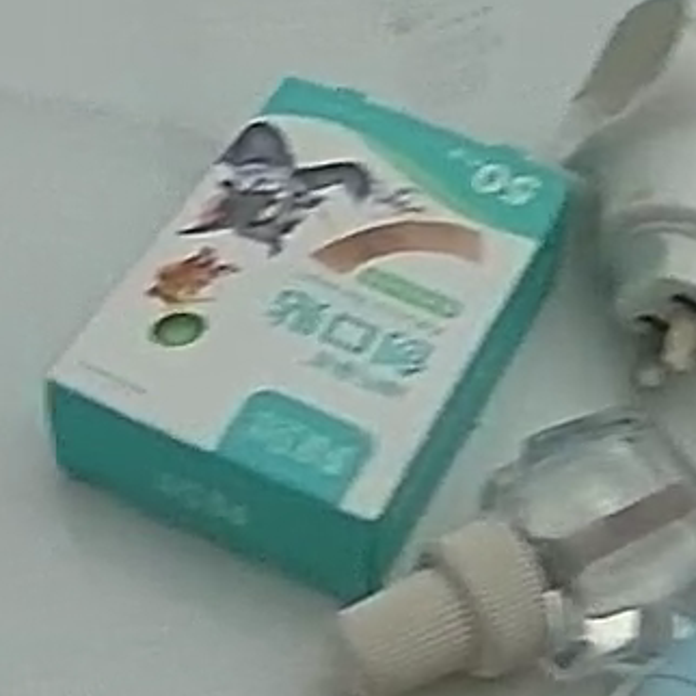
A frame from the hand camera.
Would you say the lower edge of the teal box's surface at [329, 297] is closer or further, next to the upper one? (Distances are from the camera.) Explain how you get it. Normal (right, down, forward): [0.04, -0.63, -0.77]
Result: Closer
